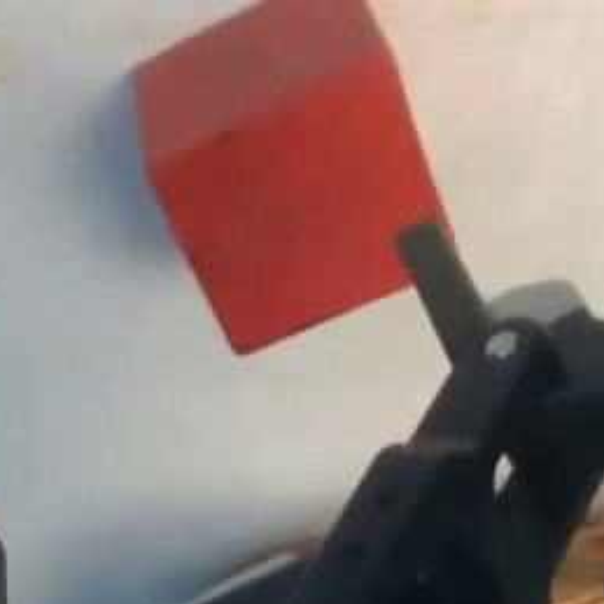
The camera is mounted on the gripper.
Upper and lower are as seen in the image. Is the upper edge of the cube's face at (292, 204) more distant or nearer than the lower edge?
nearer

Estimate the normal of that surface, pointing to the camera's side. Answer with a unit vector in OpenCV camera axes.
x=0.12, y=0.50, z=-0.86

